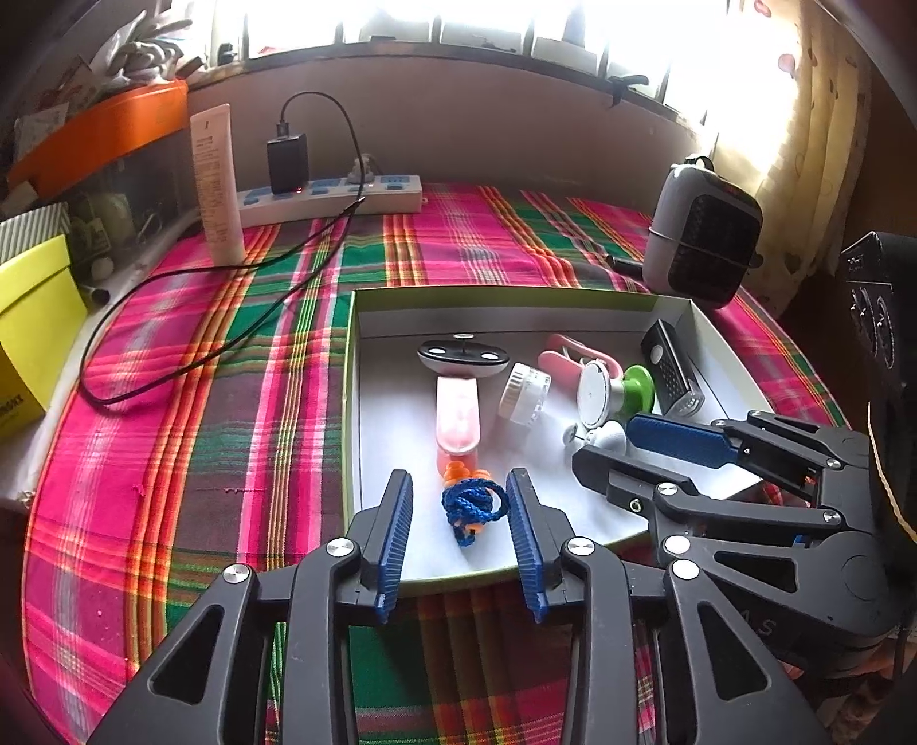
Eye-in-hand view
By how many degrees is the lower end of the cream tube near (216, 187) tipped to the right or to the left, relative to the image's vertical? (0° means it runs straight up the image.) To the right by 6 degrees
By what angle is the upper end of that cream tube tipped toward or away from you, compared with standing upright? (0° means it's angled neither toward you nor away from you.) Away from me by 3 degrees
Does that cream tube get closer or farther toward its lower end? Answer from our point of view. Farther
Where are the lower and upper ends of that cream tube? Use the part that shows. (229, 267) and (212, 107)
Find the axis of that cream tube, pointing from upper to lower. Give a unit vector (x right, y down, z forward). (-0.12, 0.74, 0.66)
